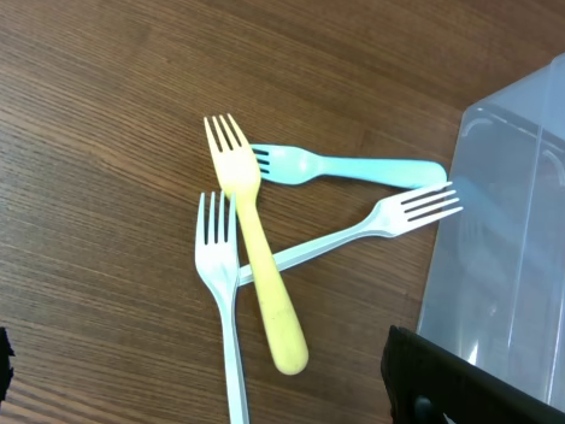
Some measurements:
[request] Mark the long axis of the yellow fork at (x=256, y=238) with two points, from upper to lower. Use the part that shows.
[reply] (x=222, y=112) and (x=292, y=374)
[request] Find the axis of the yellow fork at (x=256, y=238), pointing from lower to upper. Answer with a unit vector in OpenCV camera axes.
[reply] [-0.26, -0.97, -0.02]
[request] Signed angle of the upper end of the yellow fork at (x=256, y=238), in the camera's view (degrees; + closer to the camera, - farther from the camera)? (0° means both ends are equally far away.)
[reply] 5
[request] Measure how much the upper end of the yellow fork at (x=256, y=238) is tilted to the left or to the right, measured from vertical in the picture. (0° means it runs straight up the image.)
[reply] to the left by 15 deg
